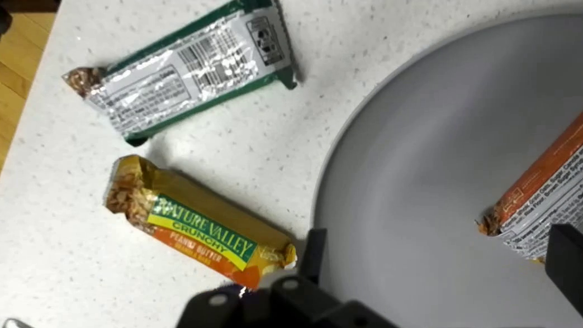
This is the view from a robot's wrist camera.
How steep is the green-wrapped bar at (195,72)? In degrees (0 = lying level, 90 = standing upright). 2°
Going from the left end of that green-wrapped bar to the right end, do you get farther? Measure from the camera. no
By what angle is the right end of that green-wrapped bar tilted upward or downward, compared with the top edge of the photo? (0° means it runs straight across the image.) upward by 26°
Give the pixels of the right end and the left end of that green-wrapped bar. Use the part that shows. (289,27) and (92,121)
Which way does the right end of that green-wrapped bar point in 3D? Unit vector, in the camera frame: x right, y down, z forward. [0.86, -0.34, -0.37]
